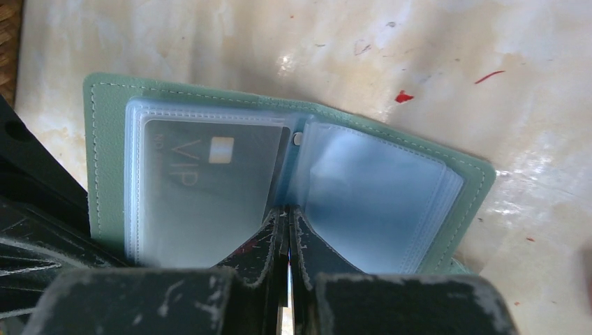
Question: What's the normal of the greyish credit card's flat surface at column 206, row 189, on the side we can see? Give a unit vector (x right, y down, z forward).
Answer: (0.42, 0.39, -0.82)

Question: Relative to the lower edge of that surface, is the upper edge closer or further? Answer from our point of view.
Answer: closer

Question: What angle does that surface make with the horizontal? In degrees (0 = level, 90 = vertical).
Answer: 52°

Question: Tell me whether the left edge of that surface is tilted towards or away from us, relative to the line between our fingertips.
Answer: towards

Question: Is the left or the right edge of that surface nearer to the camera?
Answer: left

